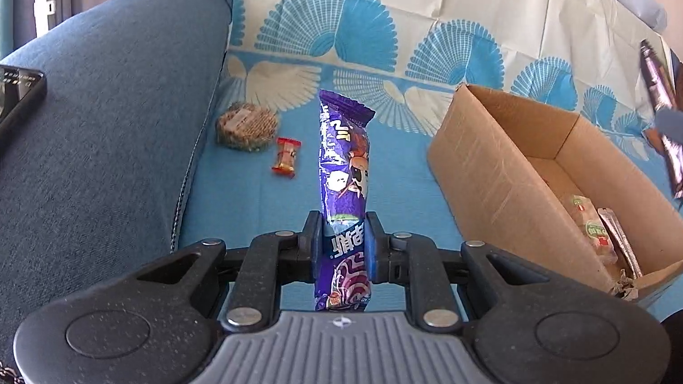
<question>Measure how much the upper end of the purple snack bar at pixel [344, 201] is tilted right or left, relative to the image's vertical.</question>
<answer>0 degrees</answer>
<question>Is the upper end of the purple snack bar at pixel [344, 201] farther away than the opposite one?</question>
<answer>yes</answer>
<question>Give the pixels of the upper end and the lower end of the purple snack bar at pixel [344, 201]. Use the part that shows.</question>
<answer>[345, 89] and [343, 311]</answer>
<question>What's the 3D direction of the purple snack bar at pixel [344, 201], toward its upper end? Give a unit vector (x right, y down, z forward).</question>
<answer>(0.01, -0.97, 0.24)</answer>
